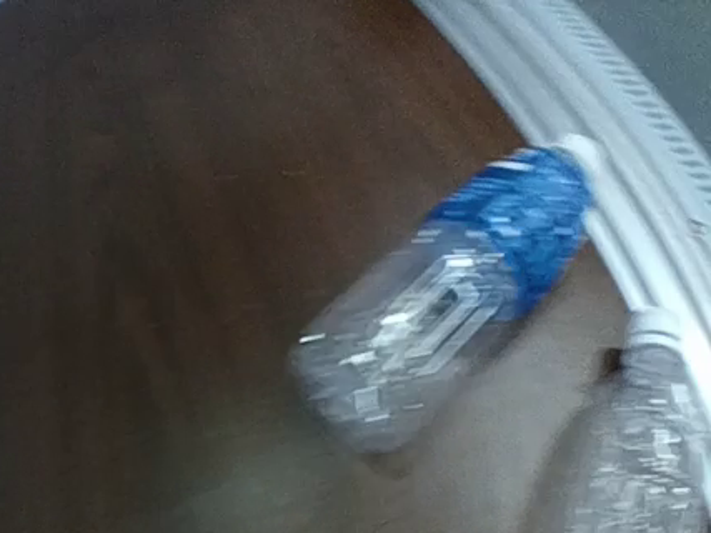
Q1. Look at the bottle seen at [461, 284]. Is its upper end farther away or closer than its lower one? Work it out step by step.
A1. Ends: upper [589, 138]; lower [328, 422]
Axis, lower to upper (right, down, forward): x=0.67, y=-0.66, z=0.34
Result: Farther away

